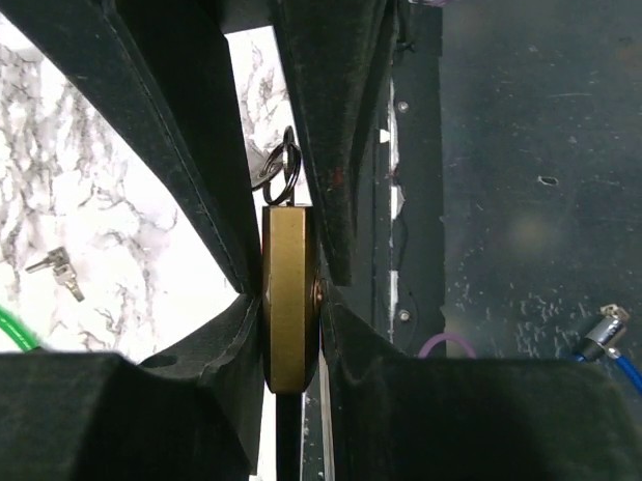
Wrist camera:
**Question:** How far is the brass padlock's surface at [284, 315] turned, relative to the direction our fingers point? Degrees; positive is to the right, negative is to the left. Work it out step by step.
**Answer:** Normal (right, down, forward): [-0.03, 0.10, -1.00]
Fingers: [-0.01, -0.77, 0.64]
Result: -4

